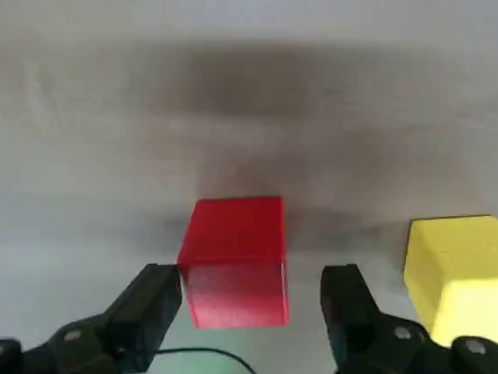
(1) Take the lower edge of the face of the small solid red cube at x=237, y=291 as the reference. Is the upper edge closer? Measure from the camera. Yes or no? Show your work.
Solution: Normal (right, down, forward): x=-0.08, y=0.52, z=-0.85
Result: Yes.
